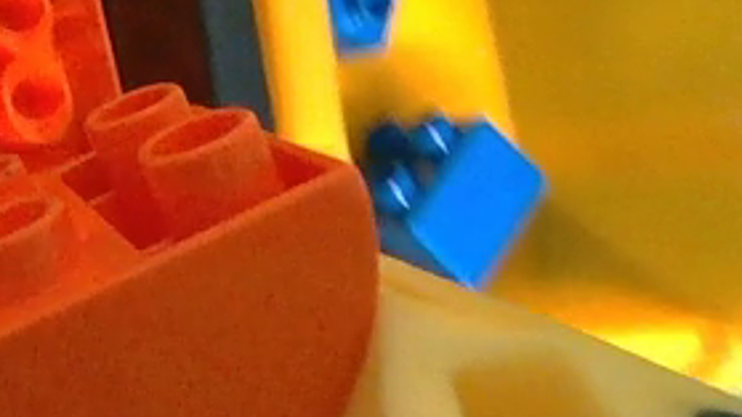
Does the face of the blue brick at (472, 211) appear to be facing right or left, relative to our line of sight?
Right.
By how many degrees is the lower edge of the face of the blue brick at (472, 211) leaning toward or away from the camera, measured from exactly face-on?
2 degrees toward.
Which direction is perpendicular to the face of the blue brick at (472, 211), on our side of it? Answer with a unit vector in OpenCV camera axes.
(0.56, -0.02, -0.83)
